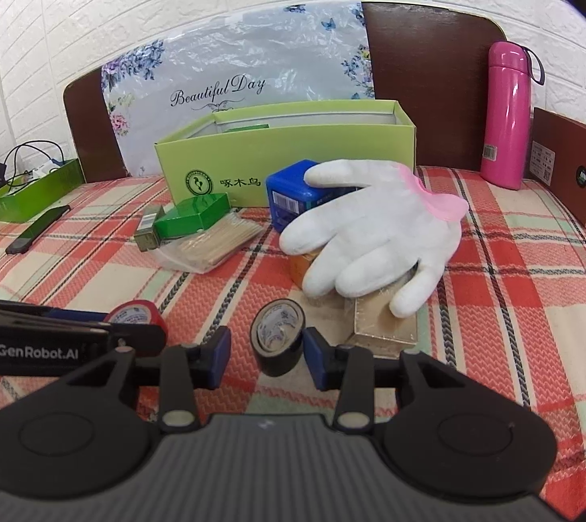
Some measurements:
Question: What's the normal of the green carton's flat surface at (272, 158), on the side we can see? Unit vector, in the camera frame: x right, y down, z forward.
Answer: [-0.22, 0.64, -0.74]

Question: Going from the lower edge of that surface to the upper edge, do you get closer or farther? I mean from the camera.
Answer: Closer

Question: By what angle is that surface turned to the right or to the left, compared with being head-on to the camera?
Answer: 17 degrees to the left

